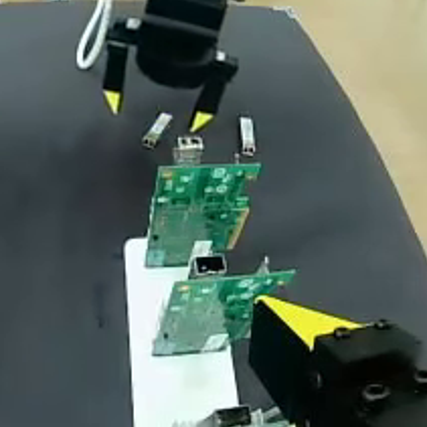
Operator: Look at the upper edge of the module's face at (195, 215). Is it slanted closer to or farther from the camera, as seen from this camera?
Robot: Closer to the camera
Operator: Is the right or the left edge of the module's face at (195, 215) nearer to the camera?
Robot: The left edge
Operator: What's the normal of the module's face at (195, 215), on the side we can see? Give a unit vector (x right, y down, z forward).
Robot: [0.18, 0.82, -0.54]
